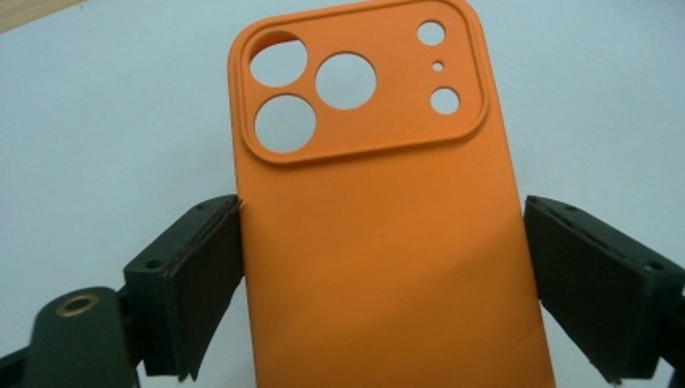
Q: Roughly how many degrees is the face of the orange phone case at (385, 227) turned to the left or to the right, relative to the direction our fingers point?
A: 4° to the left
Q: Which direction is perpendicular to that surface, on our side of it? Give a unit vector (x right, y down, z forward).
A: x=-0.06, y=-0.09, z=-0.99
